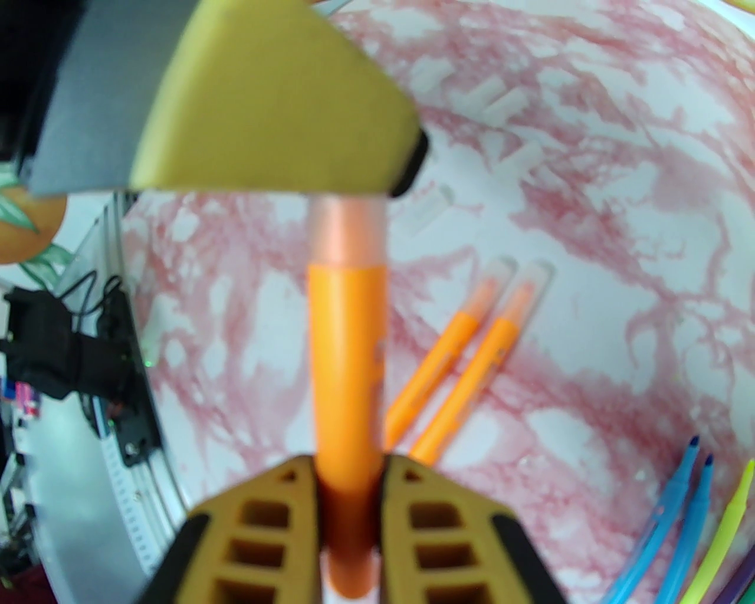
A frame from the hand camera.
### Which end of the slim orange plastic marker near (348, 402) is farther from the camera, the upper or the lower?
the lower end

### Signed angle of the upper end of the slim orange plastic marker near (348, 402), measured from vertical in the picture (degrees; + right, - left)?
-1

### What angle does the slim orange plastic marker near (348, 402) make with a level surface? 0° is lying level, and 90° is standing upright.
22 deg

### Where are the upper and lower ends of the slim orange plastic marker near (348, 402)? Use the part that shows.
(345, 196) and (352, 598)

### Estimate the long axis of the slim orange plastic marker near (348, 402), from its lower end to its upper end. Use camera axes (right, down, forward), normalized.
(-0.01, -1.00, -0.09)

